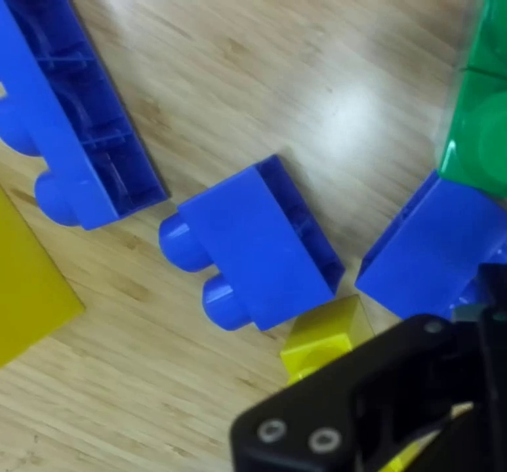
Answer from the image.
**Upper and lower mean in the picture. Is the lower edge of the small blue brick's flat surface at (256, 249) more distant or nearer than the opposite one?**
More distant.

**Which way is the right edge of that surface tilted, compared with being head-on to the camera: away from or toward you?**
Toward me.

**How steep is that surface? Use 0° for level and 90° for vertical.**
1°.

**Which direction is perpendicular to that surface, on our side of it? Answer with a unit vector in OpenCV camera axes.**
x=-0.31, y=0.31, z=-0.90

